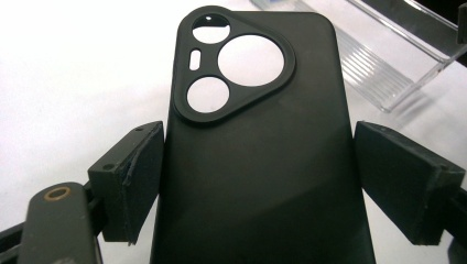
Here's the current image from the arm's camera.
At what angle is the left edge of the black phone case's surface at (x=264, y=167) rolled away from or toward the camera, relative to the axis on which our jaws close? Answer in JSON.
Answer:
{"direction": "away", "degrees": 2}
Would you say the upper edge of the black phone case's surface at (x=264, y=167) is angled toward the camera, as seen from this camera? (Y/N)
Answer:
N
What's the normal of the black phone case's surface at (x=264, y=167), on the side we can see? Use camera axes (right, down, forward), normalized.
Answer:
[-0.03, -0.29, -0.96]
